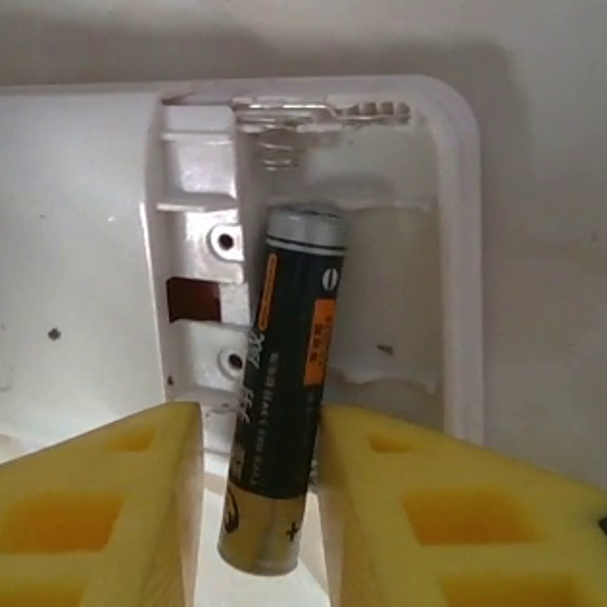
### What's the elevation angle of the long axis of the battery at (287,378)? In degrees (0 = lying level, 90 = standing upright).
7°

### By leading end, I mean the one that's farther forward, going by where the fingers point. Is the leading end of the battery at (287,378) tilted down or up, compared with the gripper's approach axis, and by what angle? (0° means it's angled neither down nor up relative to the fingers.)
70° up

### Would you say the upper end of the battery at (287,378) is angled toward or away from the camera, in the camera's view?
toward

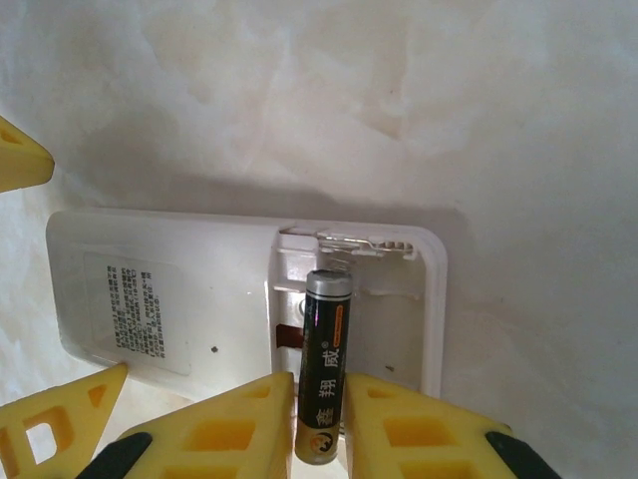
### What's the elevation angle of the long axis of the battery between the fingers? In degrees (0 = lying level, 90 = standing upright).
1°

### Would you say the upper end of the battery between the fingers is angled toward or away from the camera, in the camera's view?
toward

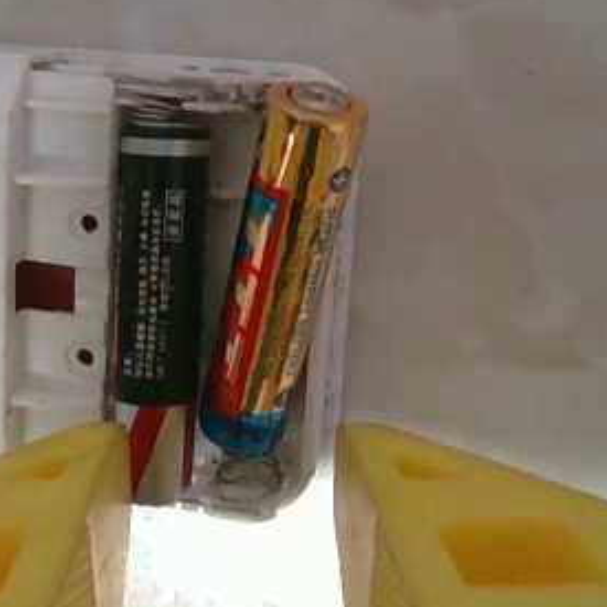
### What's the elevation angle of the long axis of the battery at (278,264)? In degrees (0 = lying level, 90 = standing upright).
8°

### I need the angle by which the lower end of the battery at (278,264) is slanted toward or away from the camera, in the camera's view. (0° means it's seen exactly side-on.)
27° away

